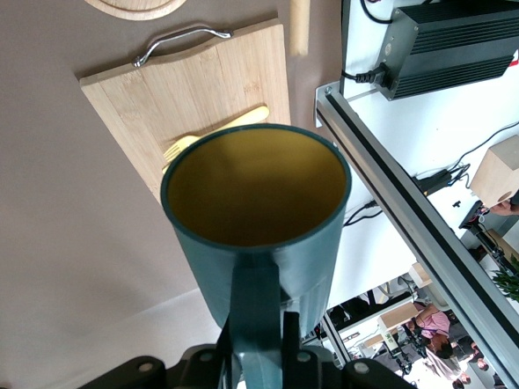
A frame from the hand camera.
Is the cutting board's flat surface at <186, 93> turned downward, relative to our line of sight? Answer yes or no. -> yes
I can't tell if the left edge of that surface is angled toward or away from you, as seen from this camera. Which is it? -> toward
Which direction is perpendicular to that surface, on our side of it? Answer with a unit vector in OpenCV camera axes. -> x=0.36, y=0.73, z=-0.58
